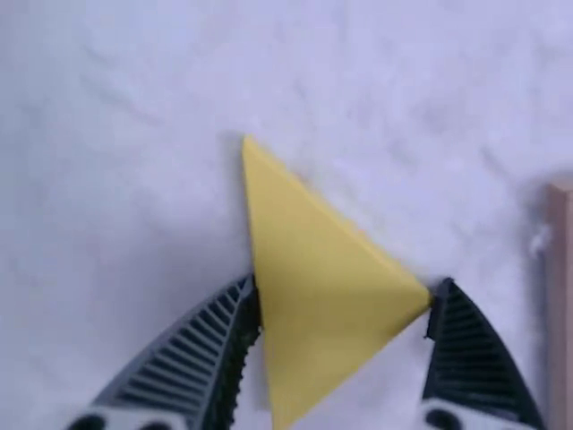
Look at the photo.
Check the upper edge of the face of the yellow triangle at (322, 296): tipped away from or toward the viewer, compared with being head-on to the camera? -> toward
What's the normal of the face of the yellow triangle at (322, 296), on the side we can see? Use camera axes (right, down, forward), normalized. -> x=-0.06, y=0.36, z=-0.93
